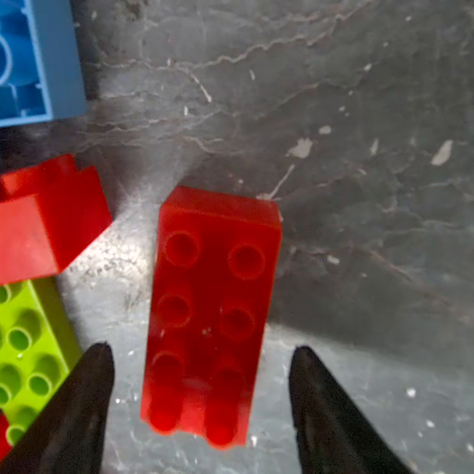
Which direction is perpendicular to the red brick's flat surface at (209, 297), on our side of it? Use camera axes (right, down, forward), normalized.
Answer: [0.01, 0.30, -0.95]
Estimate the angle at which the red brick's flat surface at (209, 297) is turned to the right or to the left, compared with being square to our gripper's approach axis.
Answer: left by 6°
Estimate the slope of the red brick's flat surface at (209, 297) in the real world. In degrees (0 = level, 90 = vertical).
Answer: 7°
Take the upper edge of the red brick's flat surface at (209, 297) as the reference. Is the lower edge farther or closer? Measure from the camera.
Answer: farther
